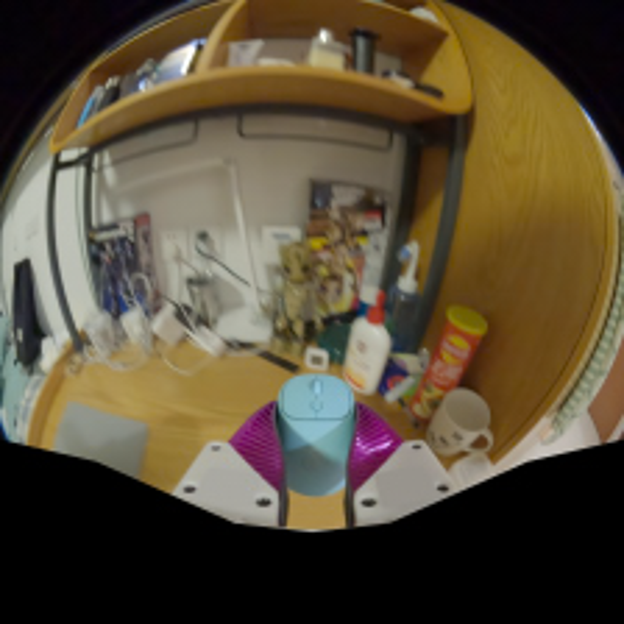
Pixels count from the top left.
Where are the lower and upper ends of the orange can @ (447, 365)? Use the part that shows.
(413, 417) and (474, 311)
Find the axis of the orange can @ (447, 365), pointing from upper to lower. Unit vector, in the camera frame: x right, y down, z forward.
[-0.12, 0.84, 0.53]
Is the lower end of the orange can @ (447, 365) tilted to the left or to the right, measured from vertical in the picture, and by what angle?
30° left
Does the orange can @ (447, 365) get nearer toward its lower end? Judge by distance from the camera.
nope
